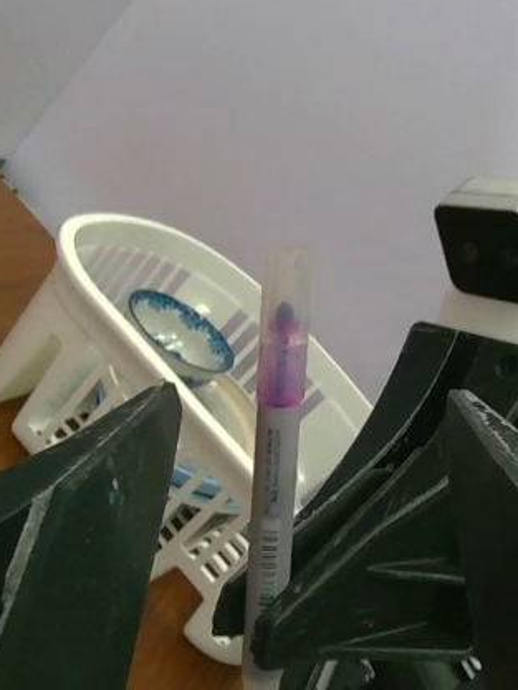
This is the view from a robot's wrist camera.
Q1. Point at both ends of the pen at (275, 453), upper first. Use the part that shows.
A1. (293, 248) and (255, 689)

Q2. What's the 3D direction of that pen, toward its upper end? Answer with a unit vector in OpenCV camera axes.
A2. [0.08, -0.97, -0.21]

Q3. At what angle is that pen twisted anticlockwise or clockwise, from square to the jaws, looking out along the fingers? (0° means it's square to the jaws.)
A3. 7 deg clockwise

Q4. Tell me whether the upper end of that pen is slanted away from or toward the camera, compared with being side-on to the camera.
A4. toward the camera

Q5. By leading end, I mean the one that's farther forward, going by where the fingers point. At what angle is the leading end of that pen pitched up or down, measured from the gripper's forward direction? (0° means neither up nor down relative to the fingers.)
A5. 49 deg up

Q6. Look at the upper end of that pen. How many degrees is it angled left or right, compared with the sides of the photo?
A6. 5 deg right

